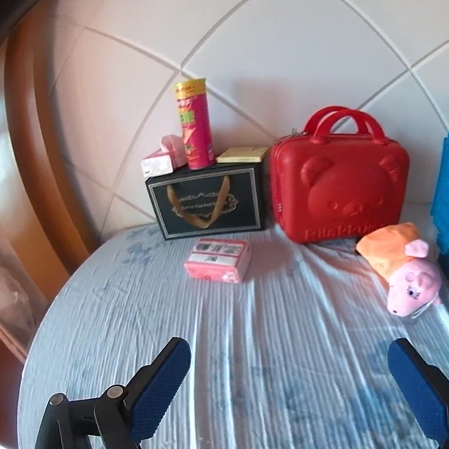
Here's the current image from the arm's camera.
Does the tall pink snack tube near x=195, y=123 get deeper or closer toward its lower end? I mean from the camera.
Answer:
Deeper.
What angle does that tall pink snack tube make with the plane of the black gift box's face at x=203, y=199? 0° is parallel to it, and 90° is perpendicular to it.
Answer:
2 deg.
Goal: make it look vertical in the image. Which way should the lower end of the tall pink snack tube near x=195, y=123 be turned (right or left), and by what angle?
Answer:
Turn it 9 deg left.
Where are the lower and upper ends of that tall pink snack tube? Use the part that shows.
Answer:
x=203, y=168 and x=189, y=79
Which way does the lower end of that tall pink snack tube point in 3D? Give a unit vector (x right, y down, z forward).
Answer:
[0.18, 0.82, 0.54]
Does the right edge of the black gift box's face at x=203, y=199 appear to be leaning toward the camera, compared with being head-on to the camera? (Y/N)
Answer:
Y
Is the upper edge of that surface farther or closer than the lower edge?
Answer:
Closer.
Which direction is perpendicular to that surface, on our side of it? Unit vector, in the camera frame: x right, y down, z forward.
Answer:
[-0.14, 0.54, -0.83]
